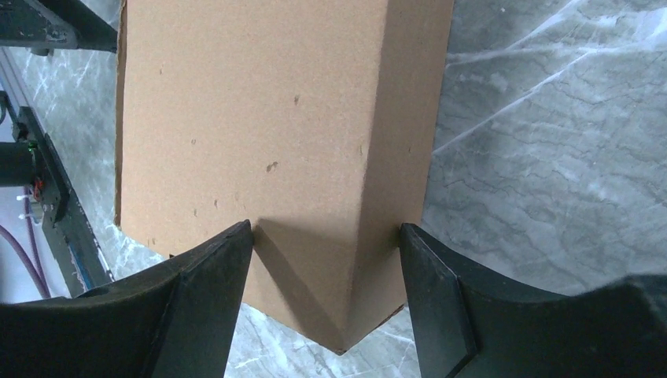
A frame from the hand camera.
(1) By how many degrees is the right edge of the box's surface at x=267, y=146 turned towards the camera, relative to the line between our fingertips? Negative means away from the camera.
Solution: 34
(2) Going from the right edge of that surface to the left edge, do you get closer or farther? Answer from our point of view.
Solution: Farther
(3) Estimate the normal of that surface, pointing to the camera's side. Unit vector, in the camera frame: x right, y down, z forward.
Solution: [-0.58, 0.05, -0.81]
